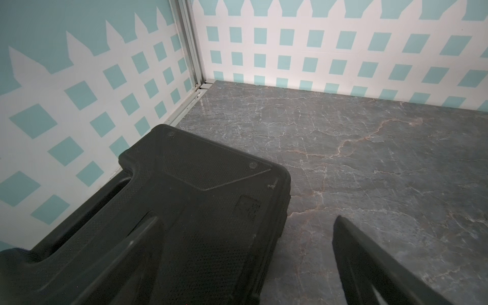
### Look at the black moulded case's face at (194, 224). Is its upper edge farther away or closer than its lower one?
farther away

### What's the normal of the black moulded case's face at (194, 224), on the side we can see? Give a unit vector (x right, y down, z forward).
(-0.05, -0.70, -0.71)

